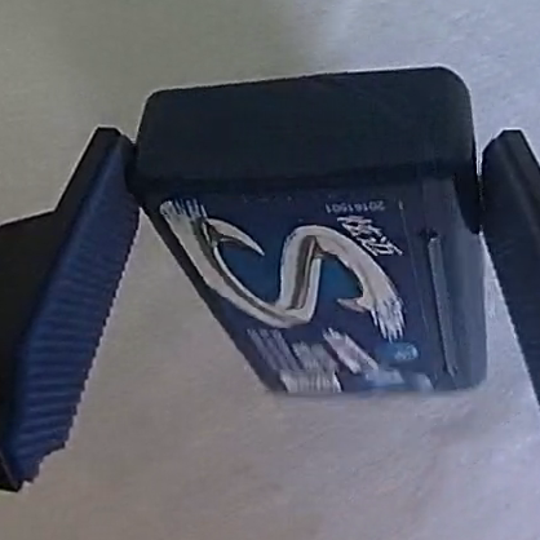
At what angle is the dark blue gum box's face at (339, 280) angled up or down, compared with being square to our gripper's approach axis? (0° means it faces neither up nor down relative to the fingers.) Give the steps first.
Normal (right, down, forward): x=-0.12, y=0.84, z=-0.52
Fingers: x=0.03, y=-0.60, z=0.80
Result: down by 21°
